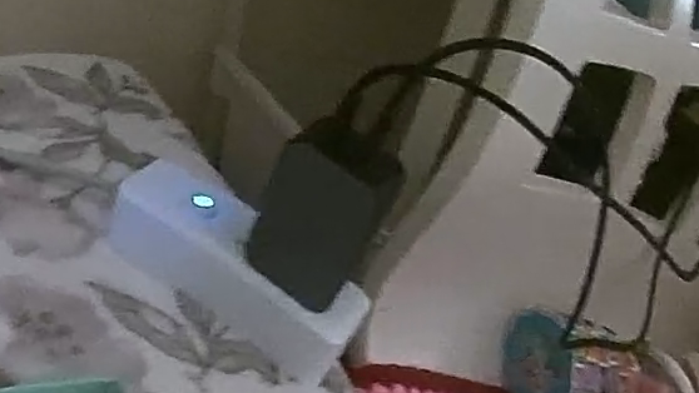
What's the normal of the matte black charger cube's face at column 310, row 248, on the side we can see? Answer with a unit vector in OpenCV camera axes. [-0.31, 0.37, -0.87]
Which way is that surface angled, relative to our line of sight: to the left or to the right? Left.
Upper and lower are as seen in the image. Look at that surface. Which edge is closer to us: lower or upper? Upper.
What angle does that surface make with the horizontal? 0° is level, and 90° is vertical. 88 deg.
